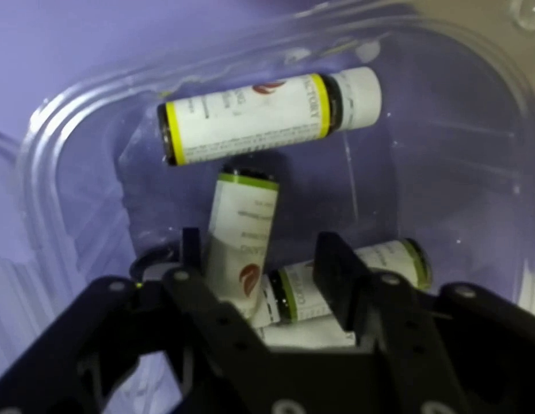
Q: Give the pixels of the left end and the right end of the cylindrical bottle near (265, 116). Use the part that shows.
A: (161, 139) and (381, 91)
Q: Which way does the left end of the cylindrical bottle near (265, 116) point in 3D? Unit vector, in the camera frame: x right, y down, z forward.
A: (-0.96, 0.21, -0.19)
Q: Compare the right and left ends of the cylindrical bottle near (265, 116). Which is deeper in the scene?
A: Right.
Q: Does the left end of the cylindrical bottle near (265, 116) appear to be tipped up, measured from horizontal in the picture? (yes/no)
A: No.
